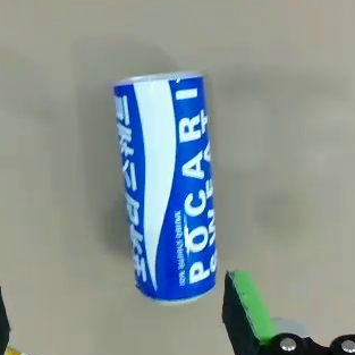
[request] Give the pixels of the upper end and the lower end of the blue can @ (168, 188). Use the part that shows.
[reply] (156, 74) and (178, 302)
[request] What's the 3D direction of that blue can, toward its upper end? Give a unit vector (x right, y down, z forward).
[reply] [-0.09, -0.96, -0.25]
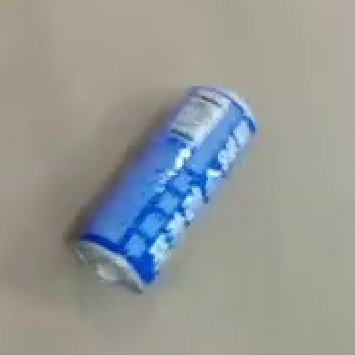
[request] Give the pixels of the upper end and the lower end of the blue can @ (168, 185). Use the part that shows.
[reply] (233, 93) and (103, 277)
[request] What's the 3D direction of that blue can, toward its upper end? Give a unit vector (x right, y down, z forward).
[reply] [0.53, -0.75, 0.40]
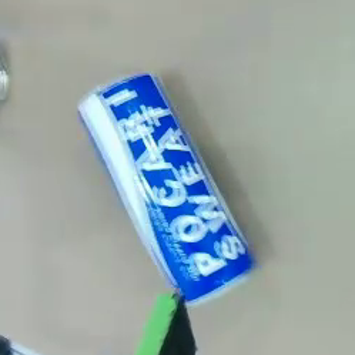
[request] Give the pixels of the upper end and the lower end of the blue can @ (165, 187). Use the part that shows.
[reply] (114, 80) and (221, 291)
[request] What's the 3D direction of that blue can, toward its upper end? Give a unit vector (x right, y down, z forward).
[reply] [-0.46, -0.89, 0.08]
